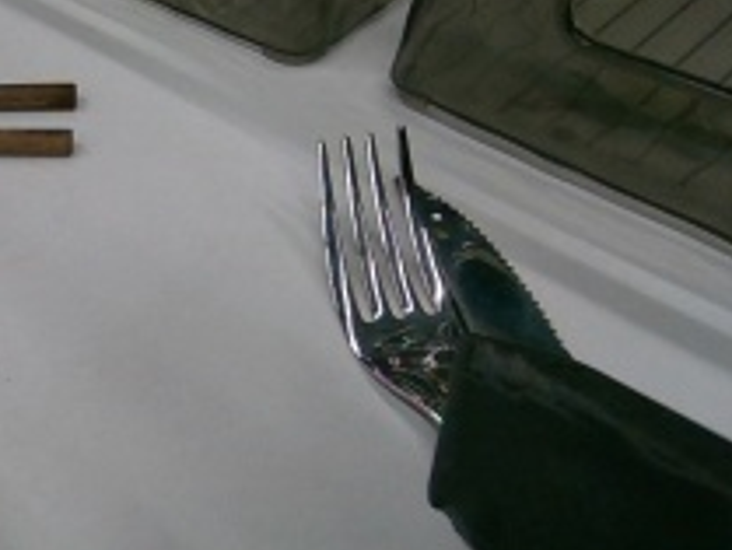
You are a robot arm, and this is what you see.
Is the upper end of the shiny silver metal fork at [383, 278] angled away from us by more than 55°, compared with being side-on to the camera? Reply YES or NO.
NO
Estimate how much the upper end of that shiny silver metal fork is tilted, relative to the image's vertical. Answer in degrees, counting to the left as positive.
20
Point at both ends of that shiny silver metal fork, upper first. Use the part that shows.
[333, 140] and [435, 423]
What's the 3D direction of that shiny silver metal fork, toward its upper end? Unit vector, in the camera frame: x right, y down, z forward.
x=-0.24, y=-0.75, z=0.62
